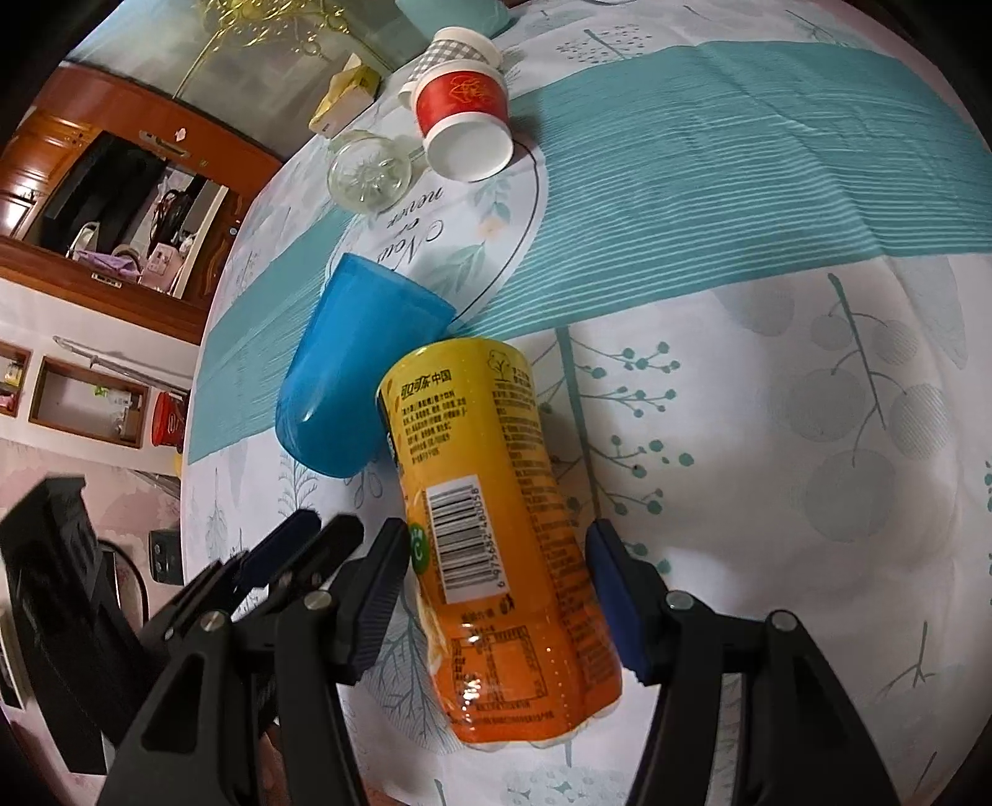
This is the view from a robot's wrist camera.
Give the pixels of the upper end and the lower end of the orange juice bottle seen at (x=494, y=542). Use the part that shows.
(x=449, y=340) and (x=544, y=740)
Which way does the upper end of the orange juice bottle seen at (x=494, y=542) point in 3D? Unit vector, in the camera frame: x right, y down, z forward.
(-0.22, -0.87, 0.45)
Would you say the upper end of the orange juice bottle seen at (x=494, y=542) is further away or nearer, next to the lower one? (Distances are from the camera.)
further away
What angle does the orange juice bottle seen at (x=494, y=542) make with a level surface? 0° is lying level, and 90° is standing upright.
3 deg
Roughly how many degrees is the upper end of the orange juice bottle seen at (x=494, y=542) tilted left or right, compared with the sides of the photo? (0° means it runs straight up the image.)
left by 13 deg
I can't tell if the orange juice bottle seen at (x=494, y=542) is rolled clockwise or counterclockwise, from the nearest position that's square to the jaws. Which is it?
counterclockwise
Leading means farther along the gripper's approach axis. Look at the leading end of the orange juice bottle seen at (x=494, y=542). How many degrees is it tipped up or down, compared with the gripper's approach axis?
up by 52 deg
